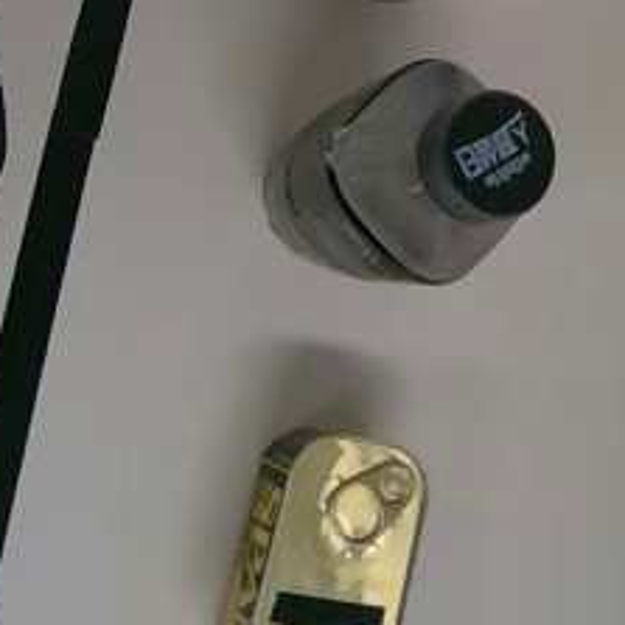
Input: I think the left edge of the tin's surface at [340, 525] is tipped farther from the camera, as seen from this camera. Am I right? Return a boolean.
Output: False
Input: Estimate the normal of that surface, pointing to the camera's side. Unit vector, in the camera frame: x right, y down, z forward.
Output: x=0.26, y=0.05, z=-0.96
